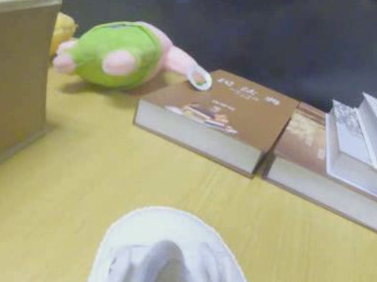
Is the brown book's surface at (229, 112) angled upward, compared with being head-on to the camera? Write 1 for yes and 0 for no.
1

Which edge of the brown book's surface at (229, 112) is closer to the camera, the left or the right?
left

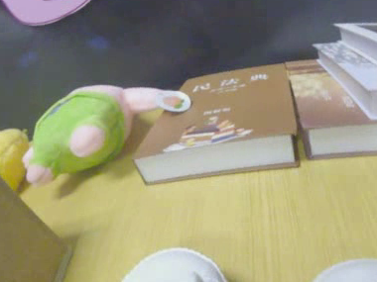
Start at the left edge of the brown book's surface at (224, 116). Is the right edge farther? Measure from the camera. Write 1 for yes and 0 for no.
0

